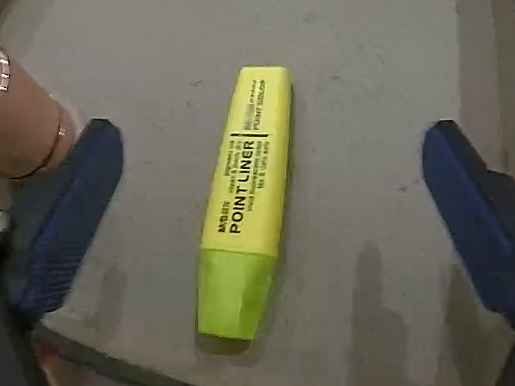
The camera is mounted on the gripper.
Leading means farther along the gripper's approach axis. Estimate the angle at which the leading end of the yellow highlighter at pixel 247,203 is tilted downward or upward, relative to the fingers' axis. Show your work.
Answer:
Ends: upper 267,65; lower 227,338
Axis, lower to upper (right, down, forward): x=0.13, y=-0.95, z=0.28
Fingers: x=0.02, y=-0.61, z=0.79
Result: upward by 36°
